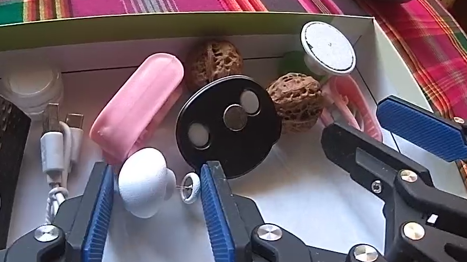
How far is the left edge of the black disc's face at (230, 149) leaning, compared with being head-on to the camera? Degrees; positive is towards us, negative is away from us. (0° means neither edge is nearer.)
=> 23
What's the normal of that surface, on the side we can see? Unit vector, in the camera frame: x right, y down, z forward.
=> x=0.40, y=-0.02, z=-0.92
